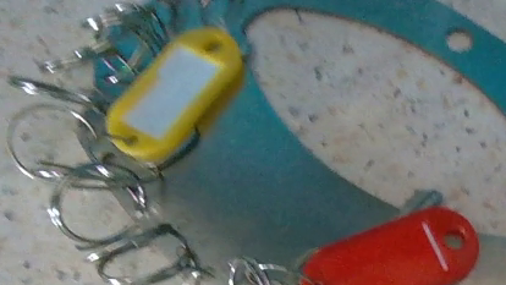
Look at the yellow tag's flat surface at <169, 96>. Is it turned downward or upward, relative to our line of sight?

Up

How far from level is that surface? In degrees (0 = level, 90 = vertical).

5 deg

